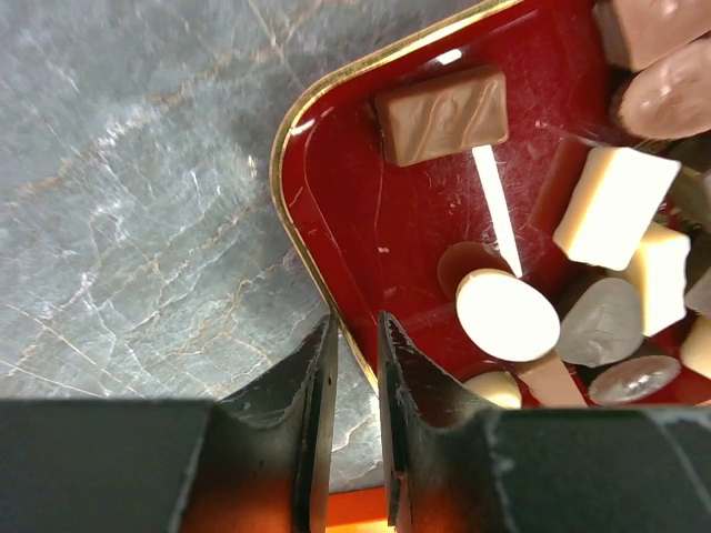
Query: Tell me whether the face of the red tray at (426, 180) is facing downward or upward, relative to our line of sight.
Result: Downward
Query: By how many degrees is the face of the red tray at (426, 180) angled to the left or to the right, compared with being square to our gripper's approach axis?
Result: To the right by 5 degrees
